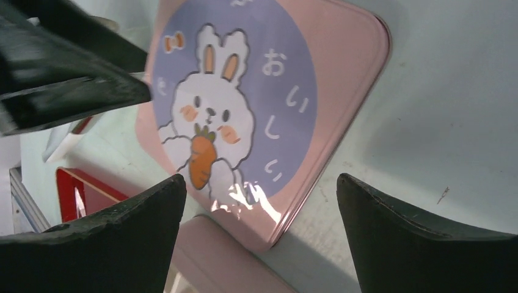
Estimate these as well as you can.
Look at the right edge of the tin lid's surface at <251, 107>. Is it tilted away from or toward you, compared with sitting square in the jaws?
Toward
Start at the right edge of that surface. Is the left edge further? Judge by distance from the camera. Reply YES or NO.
YES
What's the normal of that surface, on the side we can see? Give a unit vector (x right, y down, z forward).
(-0.55, 0.18, -0.81)
